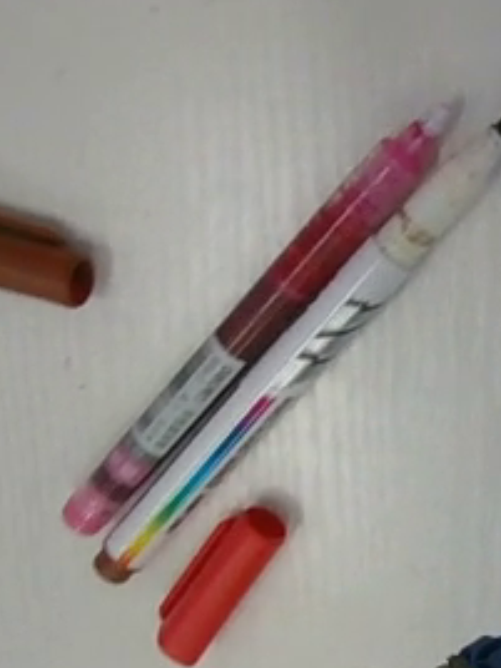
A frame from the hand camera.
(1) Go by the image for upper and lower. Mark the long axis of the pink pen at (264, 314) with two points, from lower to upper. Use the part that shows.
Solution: (72, 528) and (459, 100)
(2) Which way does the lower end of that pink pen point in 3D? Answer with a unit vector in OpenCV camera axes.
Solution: x=-0.61, y=0.68, z=0.40
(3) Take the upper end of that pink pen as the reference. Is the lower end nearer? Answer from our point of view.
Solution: no
